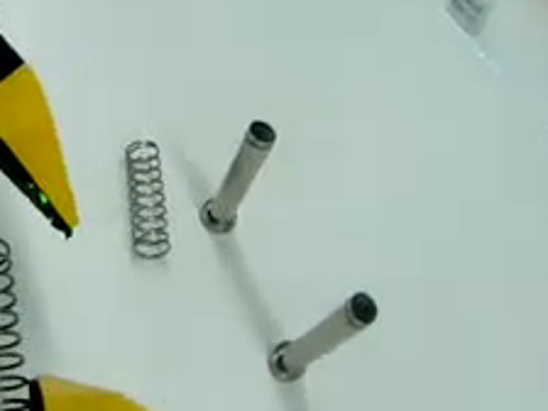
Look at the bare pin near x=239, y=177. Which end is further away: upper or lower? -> Lower.
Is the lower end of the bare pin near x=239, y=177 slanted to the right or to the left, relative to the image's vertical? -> Left.
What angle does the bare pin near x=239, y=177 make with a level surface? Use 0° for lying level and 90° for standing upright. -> 90 deg.
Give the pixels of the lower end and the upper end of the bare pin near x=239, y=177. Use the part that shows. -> x=210, y=230 and x=267, y=123
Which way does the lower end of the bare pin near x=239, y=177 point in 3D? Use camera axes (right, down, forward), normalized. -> x=-0.37, y=0.53, z=0.76
